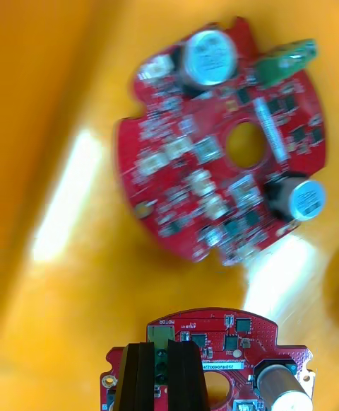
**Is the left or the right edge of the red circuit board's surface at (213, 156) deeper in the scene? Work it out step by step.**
Normal (right, down, forward): x=0.24, y=0.19, z=-0.95
Result: Right.

